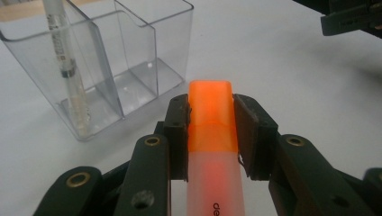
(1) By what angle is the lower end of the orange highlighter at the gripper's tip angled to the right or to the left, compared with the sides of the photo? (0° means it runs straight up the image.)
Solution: right by 3 deg
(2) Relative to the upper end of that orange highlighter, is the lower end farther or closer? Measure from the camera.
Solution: closer
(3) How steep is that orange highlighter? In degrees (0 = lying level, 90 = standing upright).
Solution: 3 deg
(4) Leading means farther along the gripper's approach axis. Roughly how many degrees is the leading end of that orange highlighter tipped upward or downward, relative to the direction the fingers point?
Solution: up by 37 deg
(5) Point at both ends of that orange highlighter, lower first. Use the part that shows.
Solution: <216, 215> and <208, 80>
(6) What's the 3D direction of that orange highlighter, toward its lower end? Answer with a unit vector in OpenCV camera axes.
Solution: x=-0.01, y=0.82, z=-0.58
